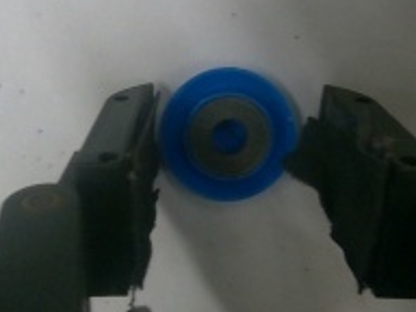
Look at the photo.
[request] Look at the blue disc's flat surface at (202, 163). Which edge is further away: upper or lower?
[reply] lower
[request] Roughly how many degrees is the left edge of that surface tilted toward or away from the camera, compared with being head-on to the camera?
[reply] toward by 2°
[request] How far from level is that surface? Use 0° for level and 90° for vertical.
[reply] 1°
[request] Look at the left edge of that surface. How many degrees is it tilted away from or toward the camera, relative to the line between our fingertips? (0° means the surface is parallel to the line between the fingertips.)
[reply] 0°
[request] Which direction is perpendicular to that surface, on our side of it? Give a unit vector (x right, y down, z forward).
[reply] (0.05, 0.24, -0.97)
